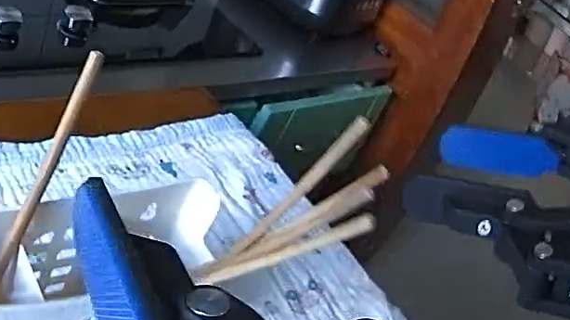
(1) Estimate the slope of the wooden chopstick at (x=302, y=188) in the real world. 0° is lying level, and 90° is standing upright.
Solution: 74 degrees
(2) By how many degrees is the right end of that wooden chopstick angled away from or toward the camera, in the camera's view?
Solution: 25 degrees toward the camera
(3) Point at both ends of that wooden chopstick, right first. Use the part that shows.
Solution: (x=366, y=119) and (x=232, y=253)
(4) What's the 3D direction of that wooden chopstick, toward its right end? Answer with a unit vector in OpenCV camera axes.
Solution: x=0.65, y=-0.65, z=-0.40
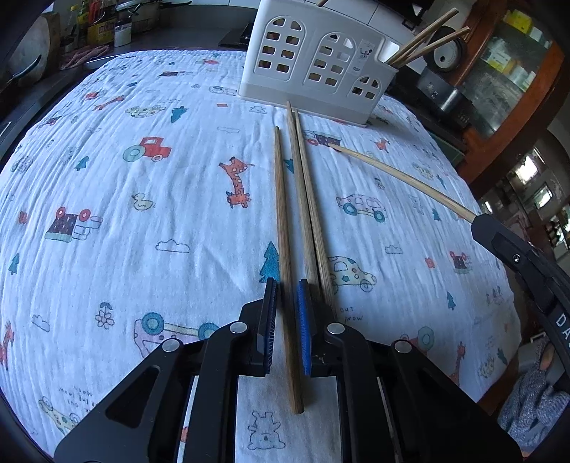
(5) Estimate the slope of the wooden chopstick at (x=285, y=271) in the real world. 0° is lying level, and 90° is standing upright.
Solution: 2 degrees
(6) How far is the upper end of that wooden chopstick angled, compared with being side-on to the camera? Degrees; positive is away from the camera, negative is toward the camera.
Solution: 31
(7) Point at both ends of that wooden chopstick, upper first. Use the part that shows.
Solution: (x=276, y=126) and (x=296, y=414)
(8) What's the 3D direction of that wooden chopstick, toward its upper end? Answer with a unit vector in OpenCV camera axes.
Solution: x=-0.06, y=-0.87, z=0.49
